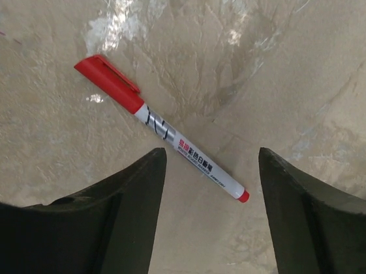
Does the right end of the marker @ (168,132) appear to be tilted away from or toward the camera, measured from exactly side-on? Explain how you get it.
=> Ends: right (246,201); left (83,57)
Axis, left to right (right, down, forward): [0.72, 0.64, 0.27]
Result: away
